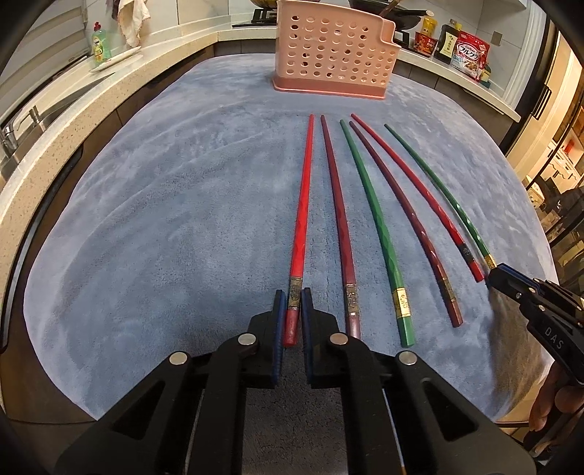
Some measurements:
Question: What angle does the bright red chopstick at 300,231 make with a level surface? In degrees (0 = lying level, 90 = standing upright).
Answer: 1°.

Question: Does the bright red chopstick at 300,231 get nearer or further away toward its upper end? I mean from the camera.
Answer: Further away.

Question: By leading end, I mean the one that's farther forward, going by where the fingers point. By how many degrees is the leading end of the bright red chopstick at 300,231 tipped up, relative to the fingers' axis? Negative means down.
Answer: 44

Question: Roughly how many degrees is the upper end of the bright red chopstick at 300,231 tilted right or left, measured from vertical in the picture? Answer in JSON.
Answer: {"direction": "right", "degrees": 6}

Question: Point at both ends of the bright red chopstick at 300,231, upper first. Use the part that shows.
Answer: 311,114 and 288,347

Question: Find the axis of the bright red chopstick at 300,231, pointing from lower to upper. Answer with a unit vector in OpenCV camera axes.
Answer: [0.10, -0.86, 0.50]

